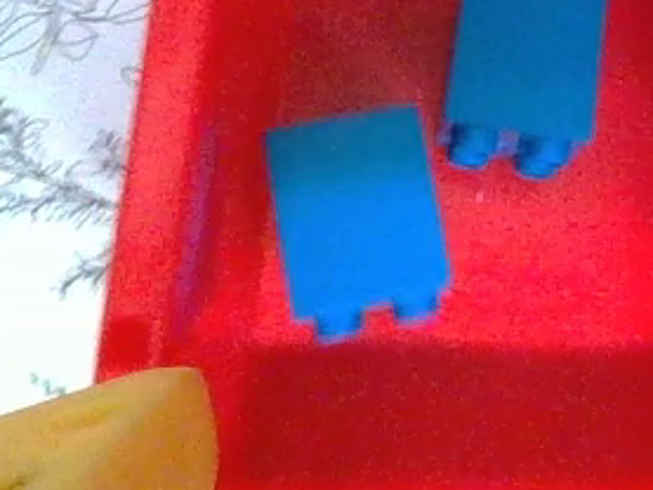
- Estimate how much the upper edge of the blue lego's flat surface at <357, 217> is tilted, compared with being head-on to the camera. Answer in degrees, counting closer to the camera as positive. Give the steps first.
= Normal (right, down, forward): [-0.04, -0.08, -1.00]
Result: -6
